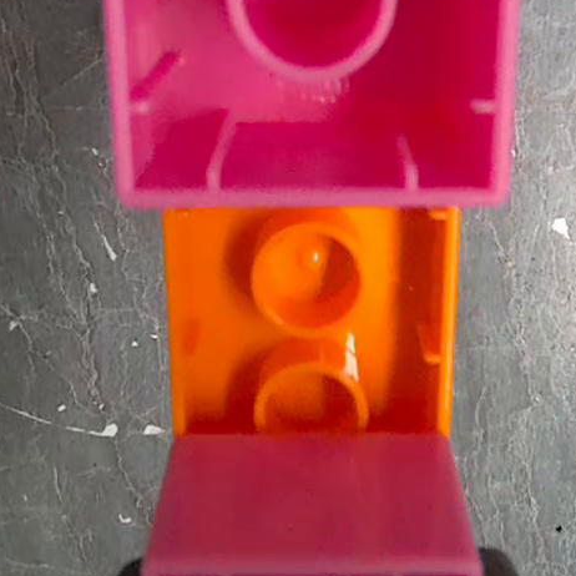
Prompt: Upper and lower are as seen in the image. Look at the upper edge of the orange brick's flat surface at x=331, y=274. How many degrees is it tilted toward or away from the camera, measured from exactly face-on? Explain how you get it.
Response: Normal (right, down, forward): (-0.06, 0.45, -0.89)
Result: toward by 26°

